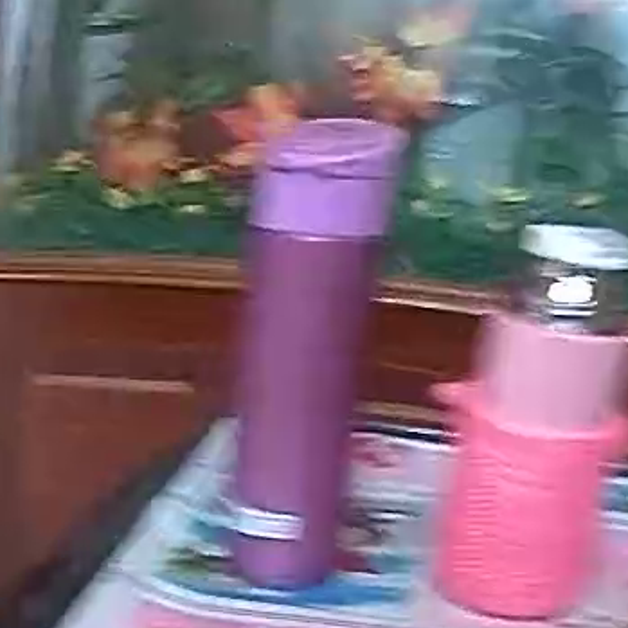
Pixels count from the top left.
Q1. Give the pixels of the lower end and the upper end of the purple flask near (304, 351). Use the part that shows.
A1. (281, 587) and (337, 117)

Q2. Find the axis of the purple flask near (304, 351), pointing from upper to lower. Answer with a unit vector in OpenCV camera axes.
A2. (-0.10, 0.97, 0.22)

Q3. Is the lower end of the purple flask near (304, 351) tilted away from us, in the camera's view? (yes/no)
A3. yes

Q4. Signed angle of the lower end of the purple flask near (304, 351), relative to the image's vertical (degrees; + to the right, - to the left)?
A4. -7

